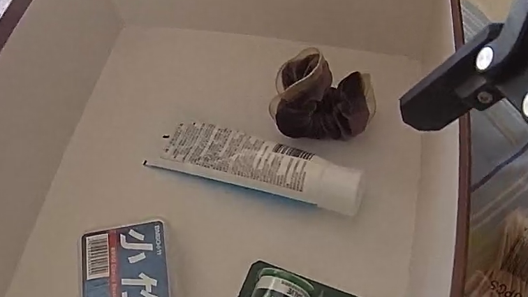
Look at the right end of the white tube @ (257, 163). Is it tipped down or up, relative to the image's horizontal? Down
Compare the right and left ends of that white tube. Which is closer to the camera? Right
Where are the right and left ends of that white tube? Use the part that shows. (362, 193) and (150, 137)
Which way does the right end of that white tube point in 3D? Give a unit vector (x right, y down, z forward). [0.89, 0.21, -0.41]
